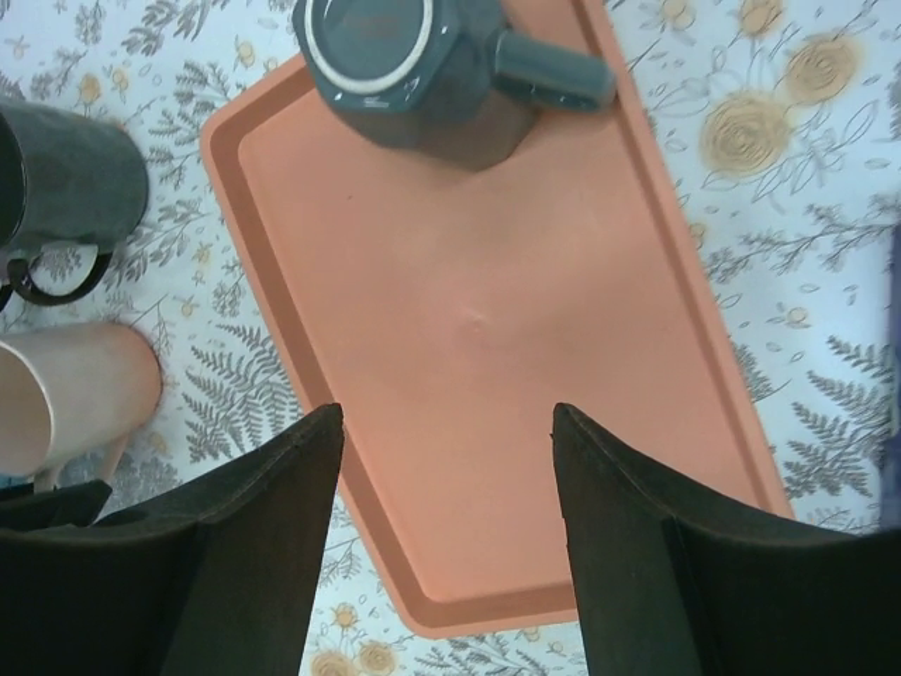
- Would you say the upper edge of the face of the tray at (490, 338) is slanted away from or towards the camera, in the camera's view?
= Towards the camera
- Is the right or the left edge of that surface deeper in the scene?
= The left edge
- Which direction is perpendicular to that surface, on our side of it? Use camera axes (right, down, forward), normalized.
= x=-0.29, y=0.19, z=-0.94
